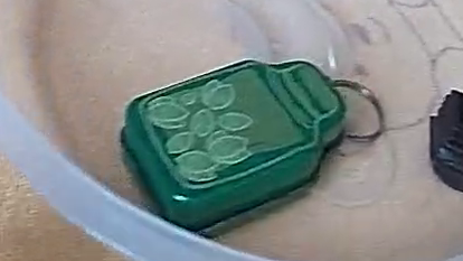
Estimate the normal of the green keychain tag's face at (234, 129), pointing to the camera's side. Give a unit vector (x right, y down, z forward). x=0.12, y=-0.66, z=-0.74
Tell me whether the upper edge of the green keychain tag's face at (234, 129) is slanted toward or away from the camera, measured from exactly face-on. Away.
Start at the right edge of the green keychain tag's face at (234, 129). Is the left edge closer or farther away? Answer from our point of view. Closer.
